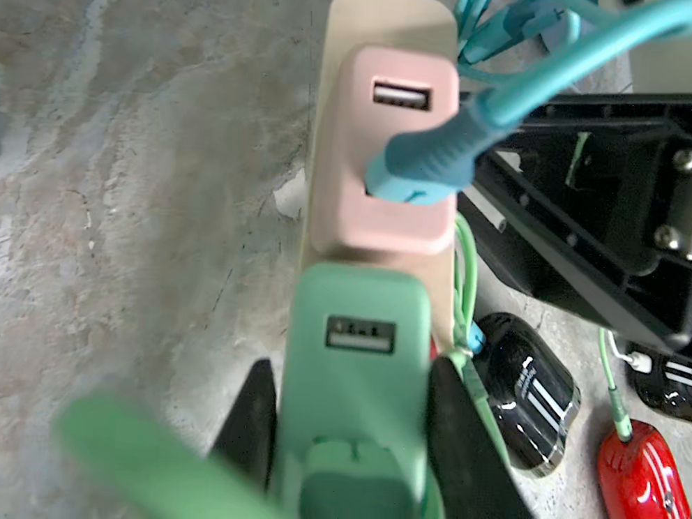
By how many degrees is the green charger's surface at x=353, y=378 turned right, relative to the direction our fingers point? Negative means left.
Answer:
8
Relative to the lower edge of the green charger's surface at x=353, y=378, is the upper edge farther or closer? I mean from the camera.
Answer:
Closer.
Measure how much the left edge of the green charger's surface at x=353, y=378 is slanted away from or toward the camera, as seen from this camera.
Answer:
7° toward the camera.
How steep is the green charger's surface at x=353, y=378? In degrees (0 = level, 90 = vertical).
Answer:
26°.
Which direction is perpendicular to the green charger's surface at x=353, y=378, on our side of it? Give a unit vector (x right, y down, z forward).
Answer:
x=0.10, y=0.07, z=-0.99
